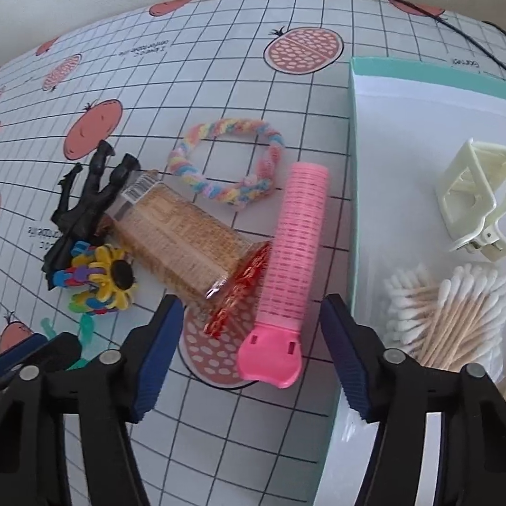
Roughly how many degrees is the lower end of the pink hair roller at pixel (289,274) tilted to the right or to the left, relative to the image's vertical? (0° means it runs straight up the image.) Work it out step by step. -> Ends: lower (264,384); upper (310,163)
Result: 12° to the left.
